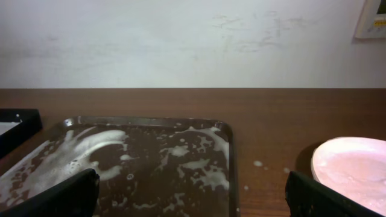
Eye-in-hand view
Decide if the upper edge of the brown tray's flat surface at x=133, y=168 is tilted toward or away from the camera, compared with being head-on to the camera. Away.
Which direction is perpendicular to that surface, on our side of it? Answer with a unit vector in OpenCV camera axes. (-0.06, -0.87, -0.49)
